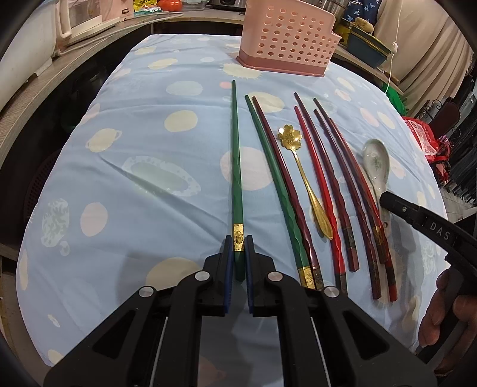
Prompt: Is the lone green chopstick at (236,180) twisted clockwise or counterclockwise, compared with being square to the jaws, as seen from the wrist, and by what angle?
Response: counterclockwise by 3 degrees

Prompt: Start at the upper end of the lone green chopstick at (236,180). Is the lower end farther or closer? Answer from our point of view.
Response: closer

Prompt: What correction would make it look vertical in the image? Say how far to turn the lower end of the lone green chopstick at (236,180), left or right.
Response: turn it left by 2 degrees

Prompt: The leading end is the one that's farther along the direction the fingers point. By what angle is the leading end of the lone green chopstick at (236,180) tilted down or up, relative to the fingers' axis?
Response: up by 47 degrees

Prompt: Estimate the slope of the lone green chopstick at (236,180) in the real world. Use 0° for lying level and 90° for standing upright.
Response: 0 degrees

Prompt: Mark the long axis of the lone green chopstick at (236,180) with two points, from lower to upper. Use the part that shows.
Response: (239,281) and (233,79)

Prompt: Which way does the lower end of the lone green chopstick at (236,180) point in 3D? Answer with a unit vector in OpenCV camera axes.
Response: x=0.03, y=0.89, z=-0.46

